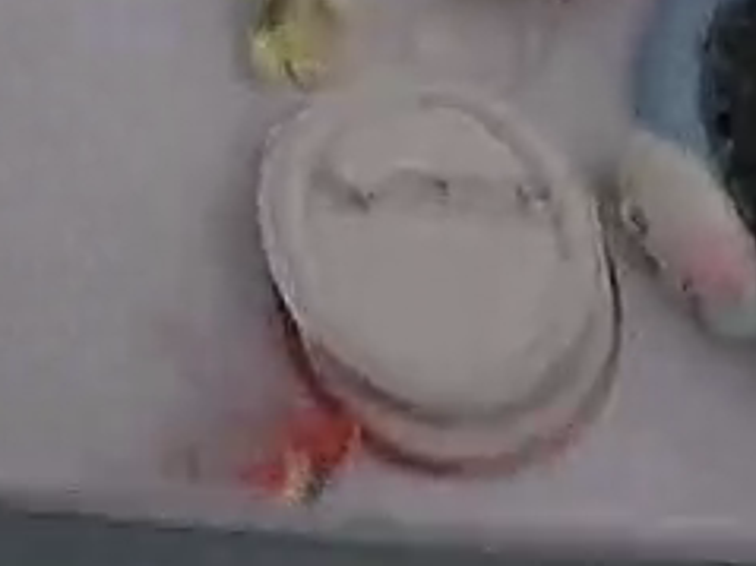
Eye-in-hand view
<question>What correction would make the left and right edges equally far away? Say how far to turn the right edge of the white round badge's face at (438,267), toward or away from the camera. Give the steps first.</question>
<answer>Normal (right, down, forward): x=0.35, y=-0.21, z=-0.91
Result: Turn it toward the camera by 23 degrees.</answer>
